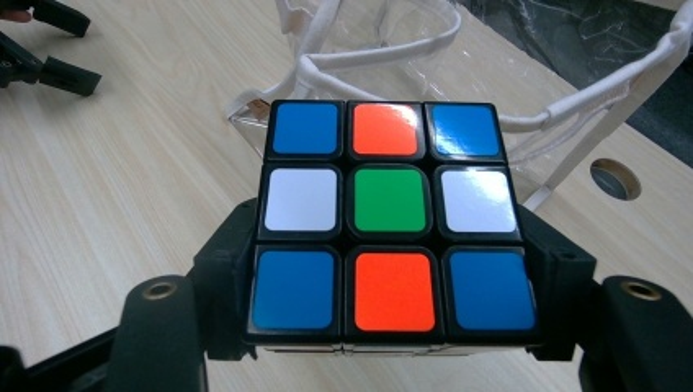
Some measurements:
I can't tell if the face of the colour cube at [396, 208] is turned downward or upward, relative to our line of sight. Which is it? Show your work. Normal (right, down, forward): x=0.01, y=-0.48, z=-0.88
Result: Upward
